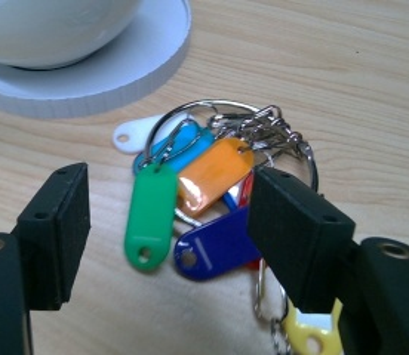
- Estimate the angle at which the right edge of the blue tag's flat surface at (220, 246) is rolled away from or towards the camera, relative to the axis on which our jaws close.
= towards the camera by 11 degrees
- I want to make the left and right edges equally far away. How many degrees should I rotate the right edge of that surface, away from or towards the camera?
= turn it towards the camera by 3 degrees
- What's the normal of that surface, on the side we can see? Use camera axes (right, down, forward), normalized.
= (0.00, -0.03, -1.00)
